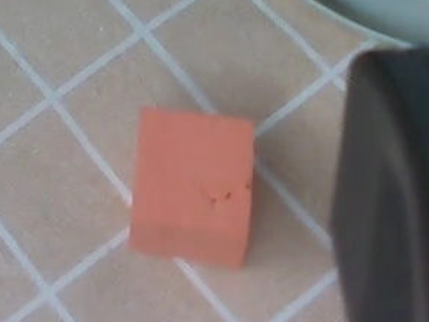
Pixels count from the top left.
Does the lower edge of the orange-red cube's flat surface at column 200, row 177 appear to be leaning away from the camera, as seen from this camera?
No.
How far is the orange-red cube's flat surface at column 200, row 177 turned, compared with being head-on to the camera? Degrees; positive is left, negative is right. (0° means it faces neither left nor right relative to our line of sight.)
-3
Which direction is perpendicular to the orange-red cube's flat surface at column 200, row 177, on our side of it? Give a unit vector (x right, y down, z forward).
[0.05, -0.31, -0.95]
